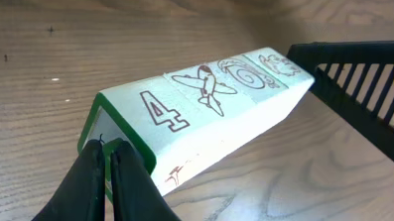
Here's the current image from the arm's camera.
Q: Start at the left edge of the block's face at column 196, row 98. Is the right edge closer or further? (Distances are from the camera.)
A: Further.
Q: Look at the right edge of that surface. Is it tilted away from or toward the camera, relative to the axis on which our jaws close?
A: Away.
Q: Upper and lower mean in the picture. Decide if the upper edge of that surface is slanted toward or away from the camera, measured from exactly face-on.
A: Away.
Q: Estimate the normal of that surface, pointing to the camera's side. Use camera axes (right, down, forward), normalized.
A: x=0.44, y=-0.67, z=-0.59
